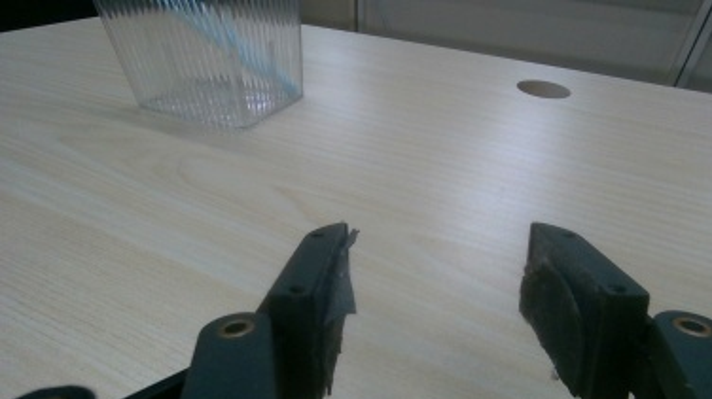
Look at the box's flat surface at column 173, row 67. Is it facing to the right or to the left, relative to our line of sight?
Left.
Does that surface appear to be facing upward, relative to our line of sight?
Nope.
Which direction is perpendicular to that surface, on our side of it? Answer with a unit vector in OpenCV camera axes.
x=-0.48, y=0.55, z=-0.68
